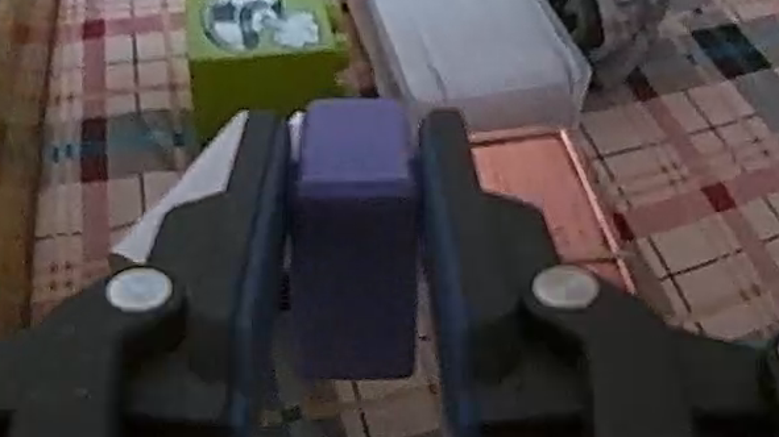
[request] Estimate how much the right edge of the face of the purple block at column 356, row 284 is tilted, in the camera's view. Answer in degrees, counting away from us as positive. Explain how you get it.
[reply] Normal (right, down, forward): (0.09, 0.63, -0.77)
Result: 4
